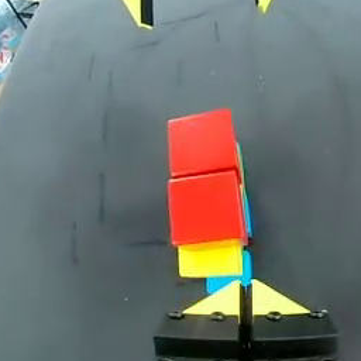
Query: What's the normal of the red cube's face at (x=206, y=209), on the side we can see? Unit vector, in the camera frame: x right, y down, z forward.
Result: (-0.25, -0.30, -0.92)
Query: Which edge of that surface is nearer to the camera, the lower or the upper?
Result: Lower
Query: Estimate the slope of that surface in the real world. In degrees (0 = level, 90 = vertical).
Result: 3°
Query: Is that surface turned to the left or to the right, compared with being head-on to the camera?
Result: Left
